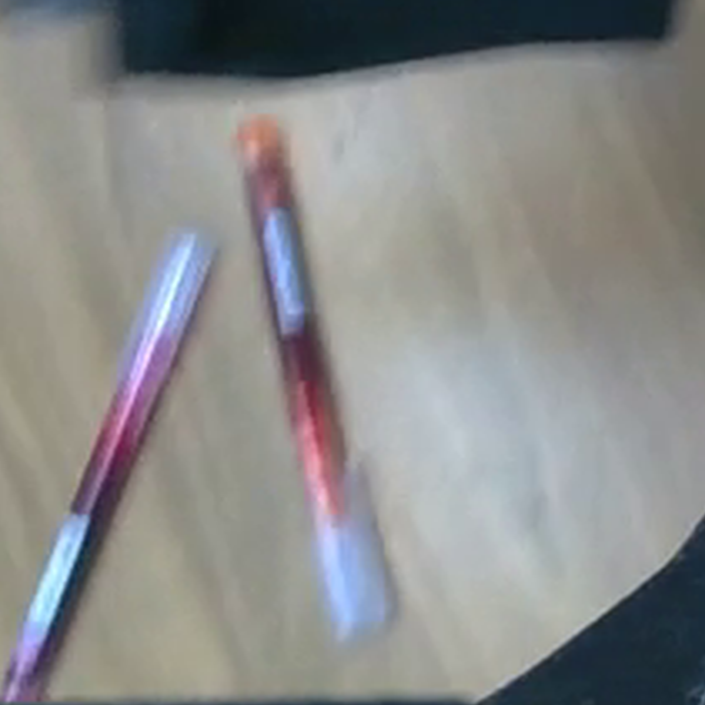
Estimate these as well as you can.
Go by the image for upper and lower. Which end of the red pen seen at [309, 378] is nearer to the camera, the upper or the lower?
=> Lower
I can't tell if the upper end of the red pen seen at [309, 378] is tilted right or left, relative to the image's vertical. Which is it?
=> Left
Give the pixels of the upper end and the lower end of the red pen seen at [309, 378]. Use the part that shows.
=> [253, 118] and [366, 634]
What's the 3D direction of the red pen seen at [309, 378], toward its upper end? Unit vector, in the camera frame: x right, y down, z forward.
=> (-0.21, -0.96, 0.20)
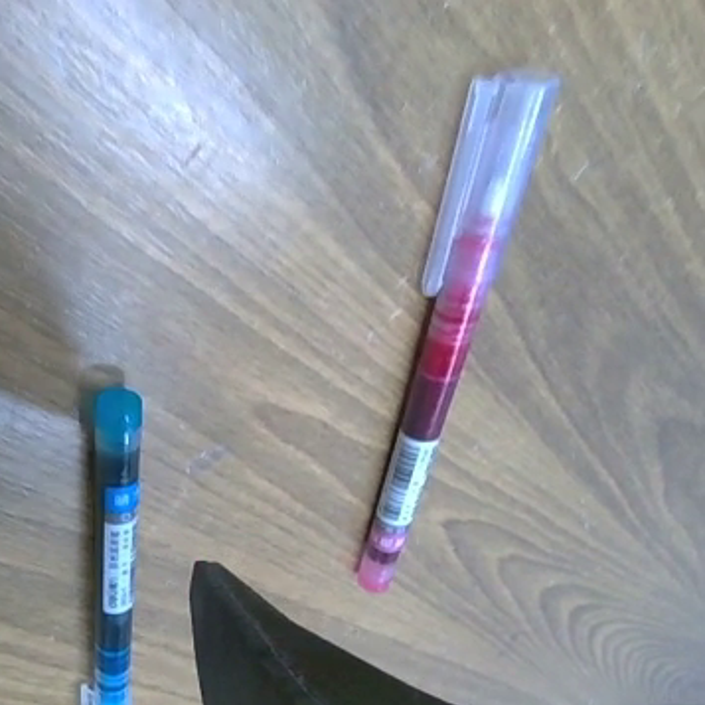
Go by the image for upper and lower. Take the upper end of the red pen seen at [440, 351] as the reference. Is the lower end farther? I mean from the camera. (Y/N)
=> Y
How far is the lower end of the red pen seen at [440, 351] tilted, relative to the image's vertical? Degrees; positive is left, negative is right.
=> 15
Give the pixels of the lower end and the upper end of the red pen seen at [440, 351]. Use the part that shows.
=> [375, 592] and [516, 71]
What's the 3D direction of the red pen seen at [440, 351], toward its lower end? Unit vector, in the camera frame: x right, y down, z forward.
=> (-0.13, 0.86, 0.50)
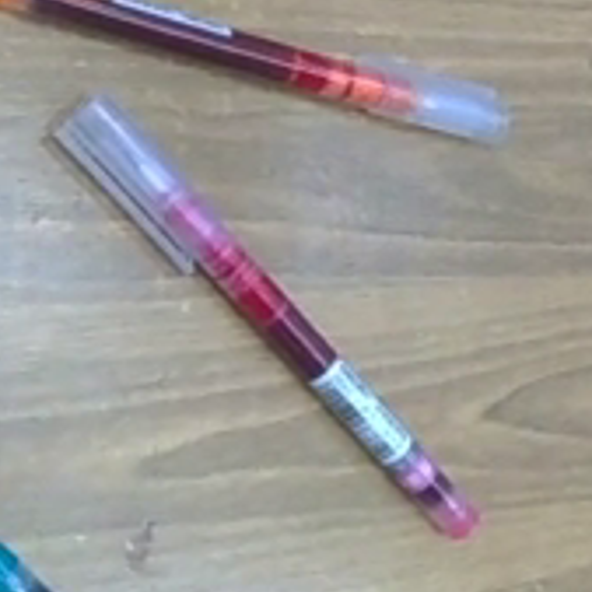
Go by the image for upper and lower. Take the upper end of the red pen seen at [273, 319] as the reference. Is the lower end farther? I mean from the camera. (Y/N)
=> Y
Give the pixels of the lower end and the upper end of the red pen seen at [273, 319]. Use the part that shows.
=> [472, 528] and [74, 109]
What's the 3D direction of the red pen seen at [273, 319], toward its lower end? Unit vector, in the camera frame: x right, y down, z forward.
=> (0.65, 0.69, 0.32)
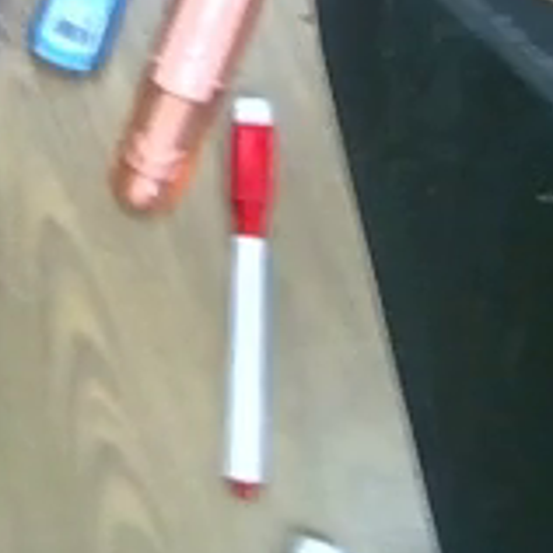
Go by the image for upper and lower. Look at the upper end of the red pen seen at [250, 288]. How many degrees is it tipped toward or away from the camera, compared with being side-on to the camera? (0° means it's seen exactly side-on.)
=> 2° toward
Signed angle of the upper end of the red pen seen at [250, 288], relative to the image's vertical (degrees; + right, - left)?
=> 2
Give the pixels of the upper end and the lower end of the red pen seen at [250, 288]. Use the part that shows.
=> [255, 99] and [244, 495]
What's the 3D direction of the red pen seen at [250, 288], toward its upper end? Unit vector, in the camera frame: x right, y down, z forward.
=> (0.06, -1.00, -0.02)
